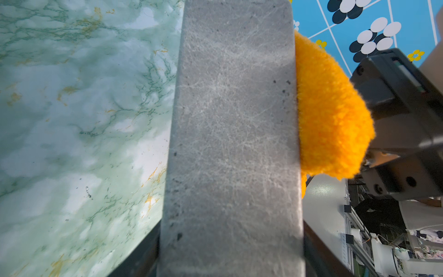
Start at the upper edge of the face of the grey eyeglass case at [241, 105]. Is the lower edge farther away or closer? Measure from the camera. Closer.
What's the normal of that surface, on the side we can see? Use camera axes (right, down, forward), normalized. (-0.01, -0.15, -0.99)
